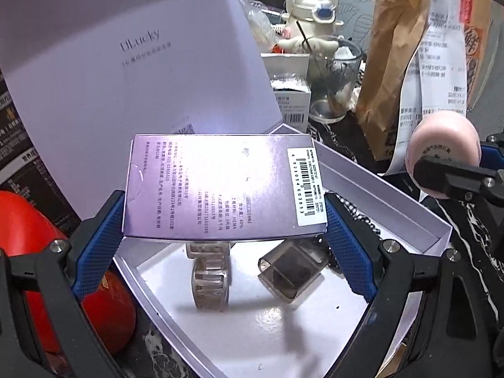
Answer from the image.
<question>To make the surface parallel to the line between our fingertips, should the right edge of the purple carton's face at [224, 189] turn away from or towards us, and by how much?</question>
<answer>0 deg</answer>
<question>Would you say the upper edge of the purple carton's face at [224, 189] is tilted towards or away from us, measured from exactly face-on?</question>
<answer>Away from us</answer>
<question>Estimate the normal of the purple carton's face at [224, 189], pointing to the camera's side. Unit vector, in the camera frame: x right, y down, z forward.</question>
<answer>x=0.12, y=-0.27, z=-0.95</answer>
